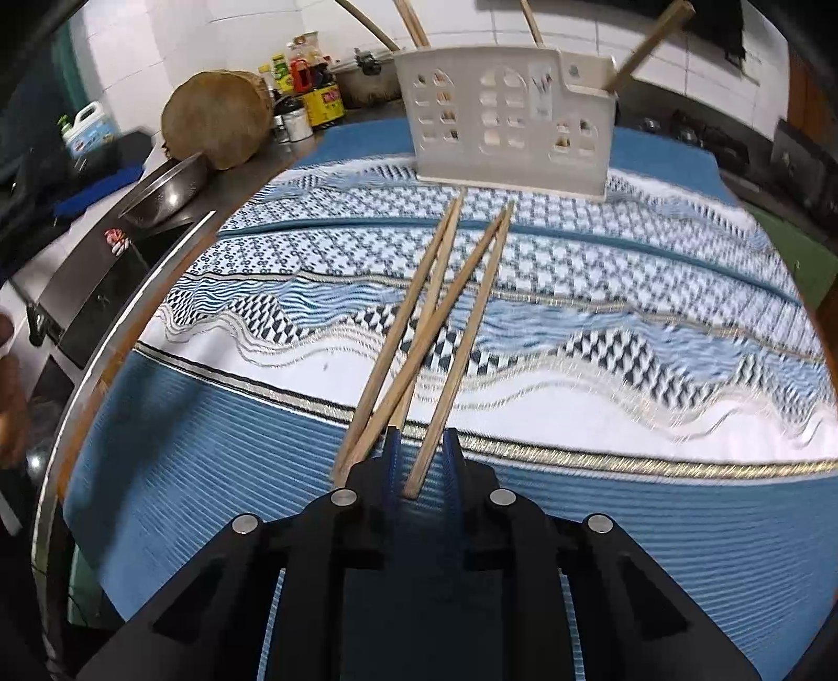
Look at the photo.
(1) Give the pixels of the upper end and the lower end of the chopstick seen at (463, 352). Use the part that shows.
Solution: (511, 203) and (408, 498)
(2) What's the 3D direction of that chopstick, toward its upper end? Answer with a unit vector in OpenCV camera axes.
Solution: (0.35, -0.77, 0.53)
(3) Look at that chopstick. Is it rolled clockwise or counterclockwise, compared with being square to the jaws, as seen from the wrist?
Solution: Clockwise
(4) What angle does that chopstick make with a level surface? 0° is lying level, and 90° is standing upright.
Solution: 1 deg
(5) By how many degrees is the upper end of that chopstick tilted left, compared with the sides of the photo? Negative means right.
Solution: -19
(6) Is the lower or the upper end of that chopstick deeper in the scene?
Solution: The upper end
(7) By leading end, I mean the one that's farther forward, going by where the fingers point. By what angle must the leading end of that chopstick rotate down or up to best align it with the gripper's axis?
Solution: Turn it down by 44 deg
